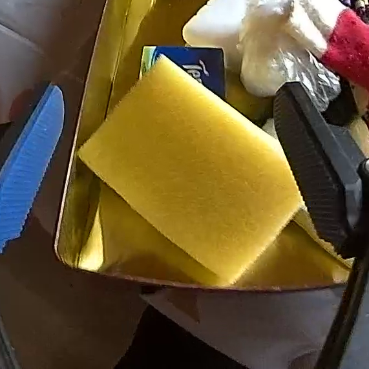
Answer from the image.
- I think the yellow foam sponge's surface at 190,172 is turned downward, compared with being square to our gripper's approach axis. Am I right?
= no
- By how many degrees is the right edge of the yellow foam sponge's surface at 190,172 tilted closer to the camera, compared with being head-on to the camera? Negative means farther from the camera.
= 8
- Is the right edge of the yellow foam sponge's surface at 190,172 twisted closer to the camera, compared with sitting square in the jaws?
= yes
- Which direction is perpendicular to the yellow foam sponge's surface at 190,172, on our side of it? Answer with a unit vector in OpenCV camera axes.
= [-0.15, 0.05, -0.99]
